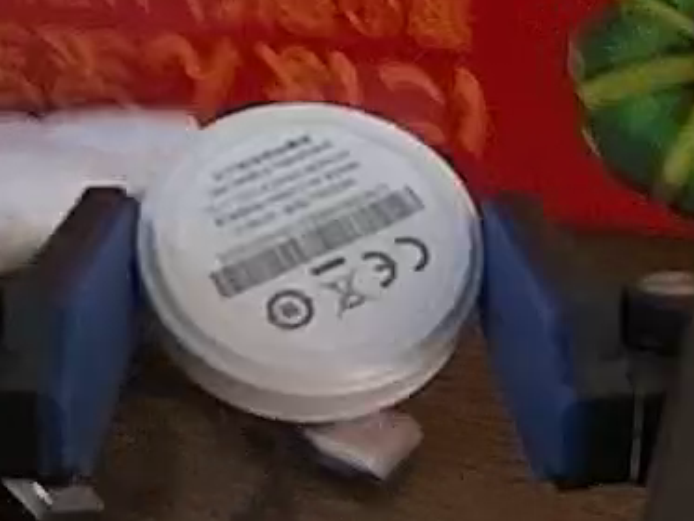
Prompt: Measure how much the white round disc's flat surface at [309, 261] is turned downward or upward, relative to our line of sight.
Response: 38° up.

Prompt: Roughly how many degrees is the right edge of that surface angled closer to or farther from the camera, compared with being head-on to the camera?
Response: 1° closer.

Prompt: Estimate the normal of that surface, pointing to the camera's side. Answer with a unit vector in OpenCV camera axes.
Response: x=0.01, y=-0.62, z=-0.78

